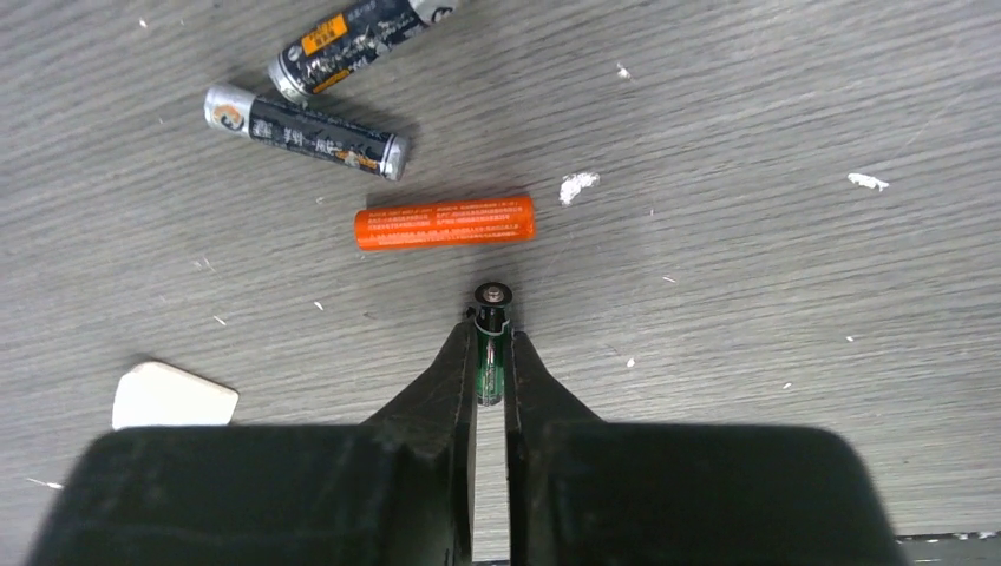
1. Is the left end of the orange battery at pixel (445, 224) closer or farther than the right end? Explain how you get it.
Ends: left (354, 232); right (533, 217)
Axis, right to left (right, down, forward): [-0.99, 0.06, 0.14]
Result: Farther
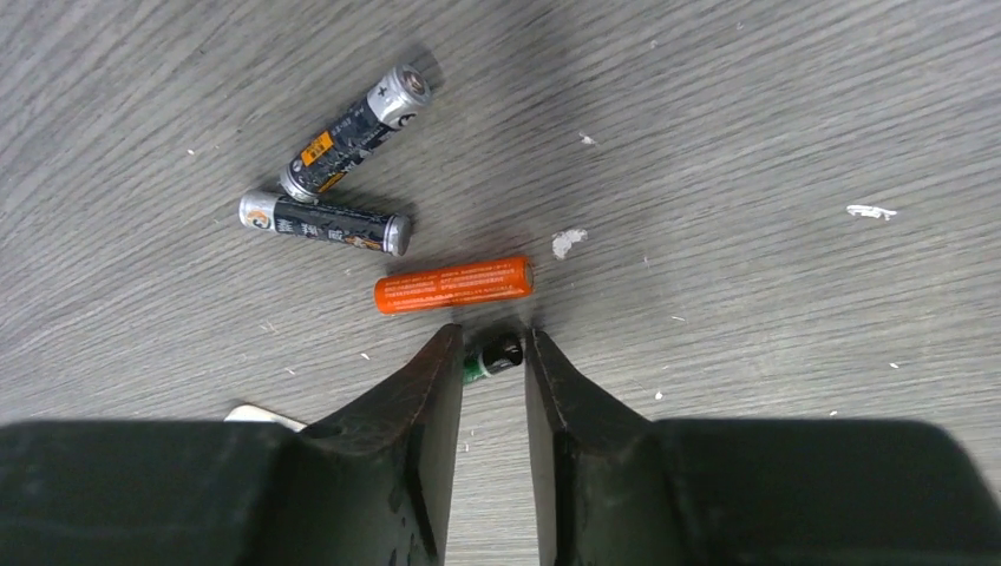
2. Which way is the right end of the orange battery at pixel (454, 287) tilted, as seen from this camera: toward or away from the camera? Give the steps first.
Ends: right (532, 275); left (374, 299)
Axis, left to right (right, down, forward): [0.93, -0.14, -0.33]
Result: Toward the camera
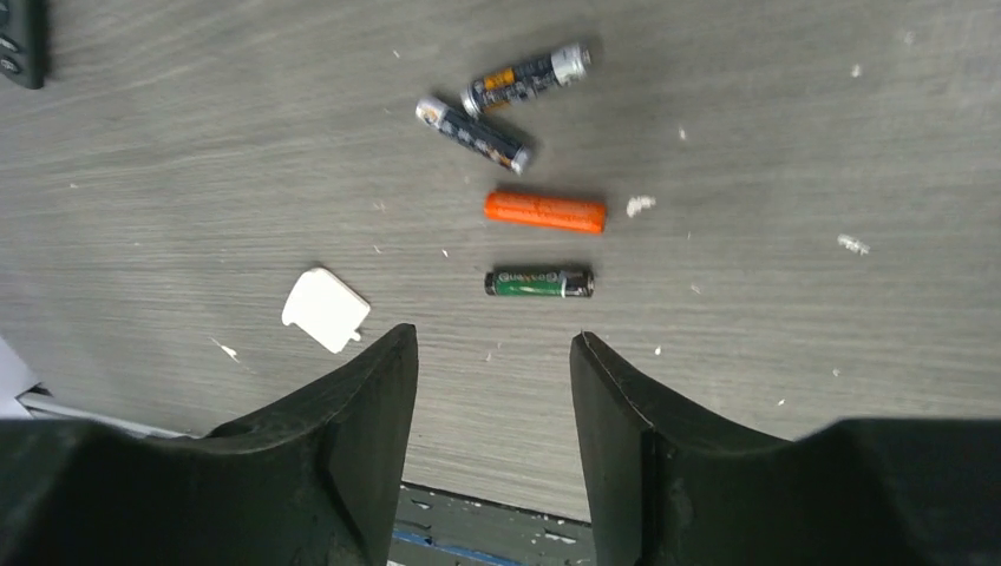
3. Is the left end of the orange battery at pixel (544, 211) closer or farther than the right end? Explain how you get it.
Ends: left (484, 205); right (605, 218)
Axis, right to left (right, down, forward): [-0.93, -0.15, 0.33]
Result: Farther
